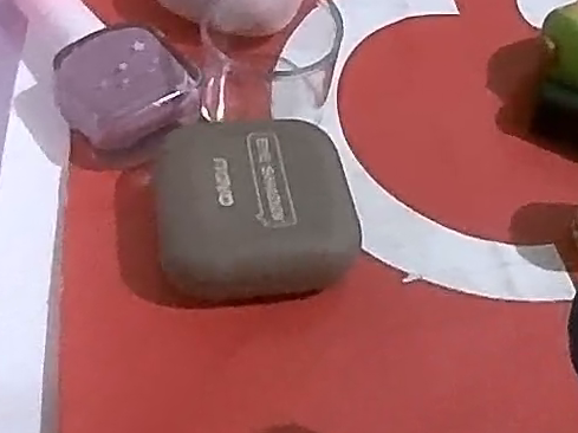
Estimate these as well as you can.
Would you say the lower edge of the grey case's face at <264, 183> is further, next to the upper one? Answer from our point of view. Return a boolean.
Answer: false
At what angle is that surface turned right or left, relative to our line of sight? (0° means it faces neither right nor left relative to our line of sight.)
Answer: 10° right
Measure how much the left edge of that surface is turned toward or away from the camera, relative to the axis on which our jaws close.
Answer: 7° toward the camera
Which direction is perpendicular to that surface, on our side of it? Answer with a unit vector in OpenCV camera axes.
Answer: (0.17, -0.56, -0.81)
